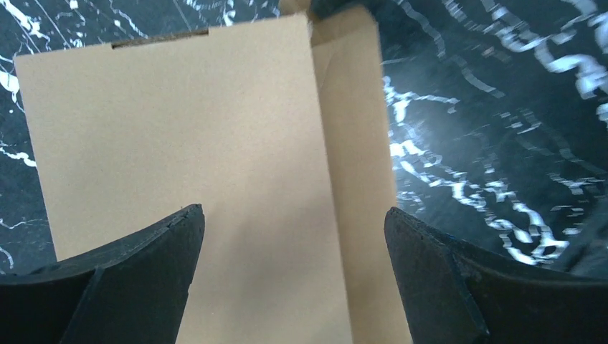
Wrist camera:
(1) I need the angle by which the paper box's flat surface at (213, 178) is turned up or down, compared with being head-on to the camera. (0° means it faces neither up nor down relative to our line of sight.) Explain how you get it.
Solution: Normal (right, down, forward): (0.04, 0.06, -1.00)
Result: Down by 5°.
